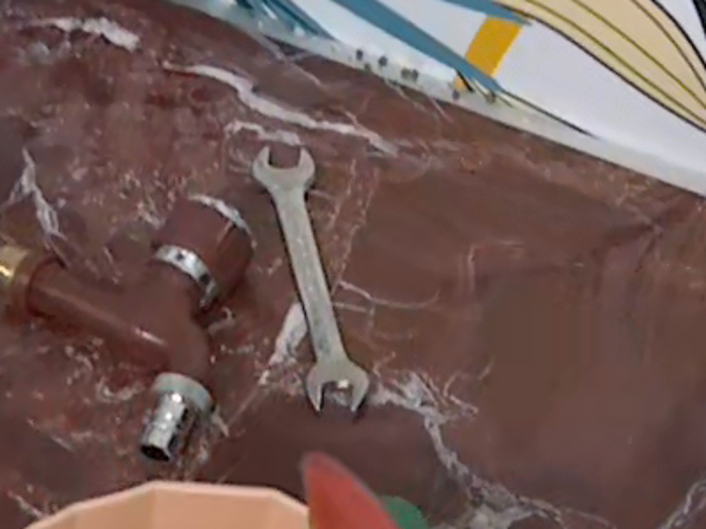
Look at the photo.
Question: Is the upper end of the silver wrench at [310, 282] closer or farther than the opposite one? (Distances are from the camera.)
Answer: farther

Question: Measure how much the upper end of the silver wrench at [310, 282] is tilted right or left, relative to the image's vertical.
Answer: left by 14 deg

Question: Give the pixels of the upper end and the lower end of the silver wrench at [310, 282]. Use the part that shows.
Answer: [277, 145] and [344, 418]

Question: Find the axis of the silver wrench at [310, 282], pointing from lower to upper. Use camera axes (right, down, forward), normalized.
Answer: (-0.22, -0.74, 0.64)

